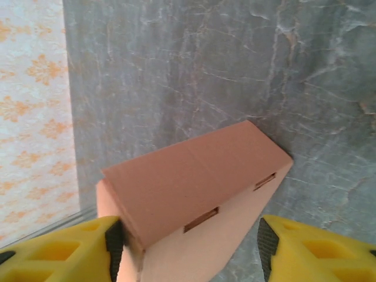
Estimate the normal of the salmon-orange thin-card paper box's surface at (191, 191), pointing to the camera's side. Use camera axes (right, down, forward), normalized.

[0.25, -0.70, -0.67]

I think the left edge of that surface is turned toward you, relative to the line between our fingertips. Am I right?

Yes

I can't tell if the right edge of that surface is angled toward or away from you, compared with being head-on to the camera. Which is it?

Away

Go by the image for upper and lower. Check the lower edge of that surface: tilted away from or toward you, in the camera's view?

Toward

